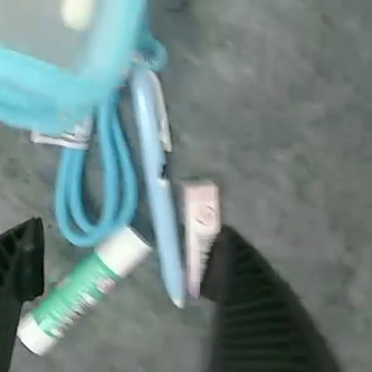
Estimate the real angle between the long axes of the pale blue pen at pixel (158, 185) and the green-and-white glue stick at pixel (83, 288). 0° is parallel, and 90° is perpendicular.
56 degrees
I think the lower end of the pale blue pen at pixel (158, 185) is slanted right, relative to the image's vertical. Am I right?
yes
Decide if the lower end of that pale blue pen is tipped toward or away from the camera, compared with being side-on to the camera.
away from the camera
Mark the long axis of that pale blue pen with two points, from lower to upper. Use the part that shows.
(178, 307) and (138, 68)
